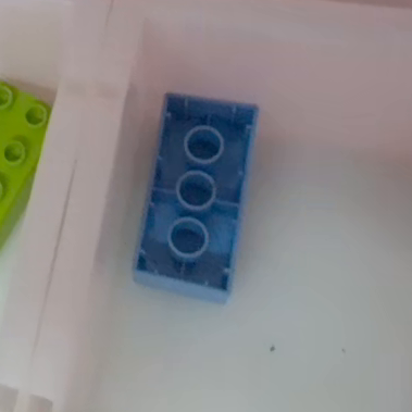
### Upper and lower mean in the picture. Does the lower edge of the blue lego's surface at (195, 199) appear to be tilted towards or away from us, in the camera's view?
towards us

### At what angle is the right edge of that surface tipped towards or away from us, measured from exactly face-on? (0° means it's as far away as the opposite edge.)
away from us by 3°

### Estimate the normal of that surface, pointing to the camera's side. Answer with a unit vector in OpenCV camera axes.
[0.06, -0.28, -0.96]

